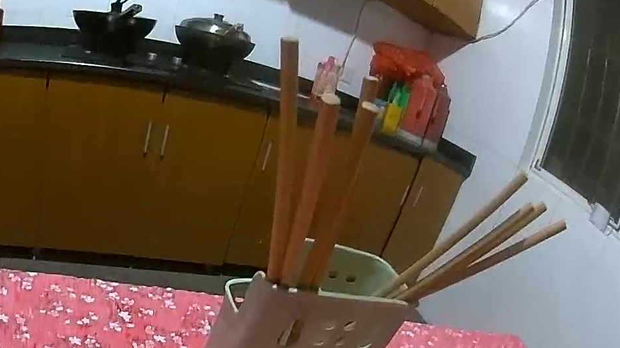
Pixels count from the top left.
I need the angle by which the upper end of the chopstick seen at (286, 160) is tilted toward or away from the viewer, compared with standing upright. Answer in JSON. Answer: {"direction": "toward", "degrees": 16}
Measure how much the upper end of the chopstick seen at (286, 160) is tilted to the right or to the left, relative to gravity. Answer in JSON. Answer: {"direction": "left", "degrees": 13}
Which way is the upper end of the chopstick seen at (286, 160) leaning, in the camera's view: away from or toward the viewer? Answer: toward
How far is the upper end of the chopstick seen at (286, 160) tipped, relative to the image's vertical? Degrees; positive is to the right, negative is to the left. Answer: 4
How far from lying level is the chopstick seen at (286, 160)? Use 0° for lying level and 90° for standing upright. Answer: 70°
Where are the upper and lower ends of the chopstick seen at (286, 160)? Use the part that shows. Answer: (289, 37) and (273, 283)
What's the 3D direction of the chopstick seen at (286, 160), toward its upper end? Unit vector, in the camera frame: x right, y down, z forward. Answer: x=0.12, y=-0.88, z=-0.47
